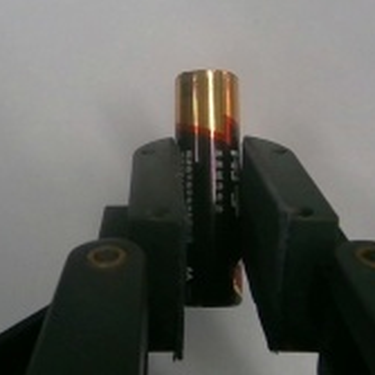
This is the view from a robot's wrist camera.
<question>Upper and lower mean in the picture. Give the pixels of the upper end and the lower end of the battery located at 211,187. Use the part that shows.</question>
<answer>205,71 and 216,306</answer>
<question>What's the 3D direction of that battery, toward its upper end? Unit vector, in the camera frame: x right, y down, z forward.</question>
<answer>x=-0.04, y=-0.99, z=0.10</answer>
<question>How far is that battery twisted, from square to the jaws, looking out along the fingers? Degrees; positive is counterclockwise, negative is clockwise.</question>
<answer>2</answer>
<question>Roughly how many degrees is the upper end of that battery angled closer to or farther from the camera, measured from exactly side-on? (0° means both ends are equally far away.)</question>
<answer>farther from the camera by 6 deg</answer>
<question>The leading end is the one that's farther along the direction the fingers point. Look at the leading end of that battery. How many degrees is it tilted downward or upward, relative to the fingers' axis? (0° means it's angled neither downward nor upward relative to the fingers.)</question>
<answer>upward by 63 deg</answer>
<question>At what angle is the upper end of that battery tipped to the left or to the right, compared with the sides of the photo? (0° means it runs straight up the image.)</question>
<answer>to the left by 3 deg</answer>
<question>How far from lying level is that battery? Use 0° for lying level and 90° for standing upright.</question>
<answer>8 deg</answer>
